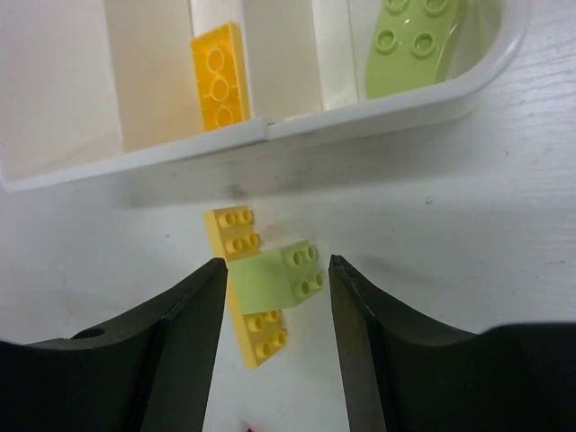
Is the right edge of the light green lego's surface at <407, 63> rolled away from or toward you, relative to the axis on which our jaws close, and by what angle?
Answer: 29 deg toward
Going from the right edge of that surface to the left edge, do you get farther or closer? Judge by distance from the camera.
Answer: Farther
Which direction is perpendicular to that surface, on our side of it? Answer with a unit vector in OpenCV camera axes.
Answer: (-0.49, 0.21, -0.85)
